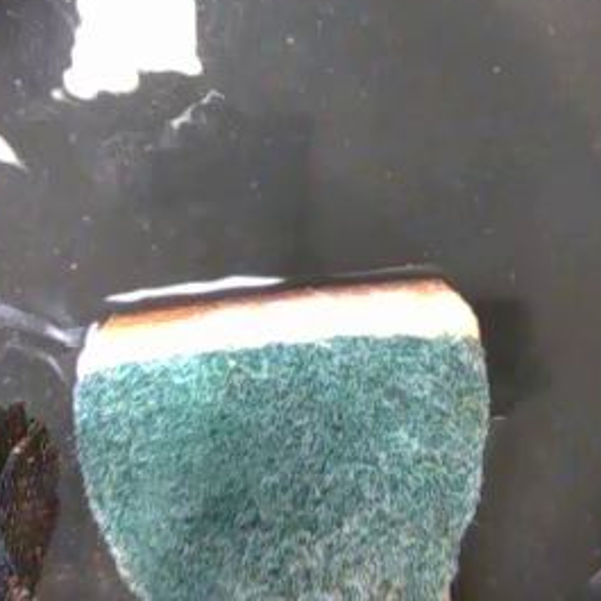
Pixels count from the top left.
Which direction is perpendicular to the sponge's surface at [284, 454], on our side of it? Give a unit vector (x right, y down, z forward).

[0.01, 0.19, -0.98]

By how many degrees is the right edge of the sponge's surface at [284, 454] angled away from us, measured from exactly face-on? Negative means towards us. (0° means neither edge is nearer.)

0

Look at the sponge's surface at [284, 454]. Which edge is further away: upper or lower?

lower

